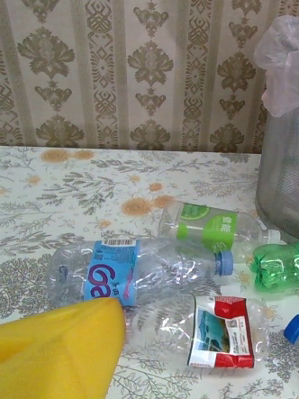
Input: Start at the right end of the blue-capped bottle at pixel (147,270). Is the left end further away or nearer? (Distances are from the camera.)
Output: nearer
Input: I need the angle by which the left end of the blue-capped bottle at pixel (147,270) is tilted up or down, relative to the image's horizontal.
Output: 0 degrees
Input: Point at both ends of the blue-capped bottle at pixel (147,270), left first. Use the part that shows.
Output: (47,271) and (232,270)
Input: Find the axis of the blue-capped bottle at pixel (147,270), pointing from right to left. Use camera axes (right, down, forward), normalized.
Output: (-0.98, -0.10, -0.16)
